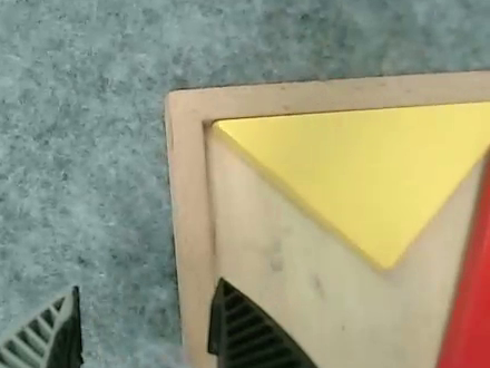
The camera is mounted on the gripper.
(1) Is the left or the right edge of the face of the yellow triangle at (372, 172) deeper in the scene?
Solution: the right edge
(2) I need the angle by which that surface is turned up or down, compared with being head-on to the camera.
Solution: up by 11 degrees
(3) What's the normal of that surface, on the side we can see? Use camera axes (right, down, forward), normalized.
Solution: (0.23, -0.16, -0.96)
